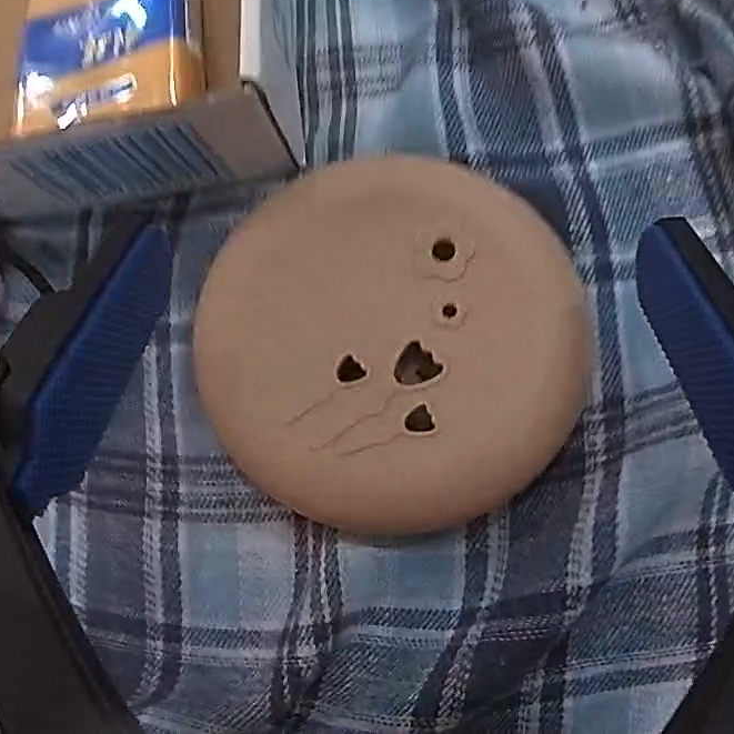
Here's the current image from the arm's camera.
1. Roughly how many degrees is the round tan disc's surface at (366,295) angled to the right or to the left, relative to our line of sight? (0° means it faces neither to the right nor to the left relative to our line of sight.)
to the left by 6°
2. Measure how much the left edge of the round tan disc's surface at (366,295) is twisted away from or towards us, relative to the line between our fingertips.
away from us by 3°
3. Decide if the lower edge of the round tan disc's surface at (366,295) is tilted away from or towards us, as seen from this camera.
towards us
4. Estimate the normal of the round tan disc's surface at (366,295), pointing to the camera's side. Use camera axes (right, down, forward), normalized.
x=-0.10, y=-0.18, z=-0.98
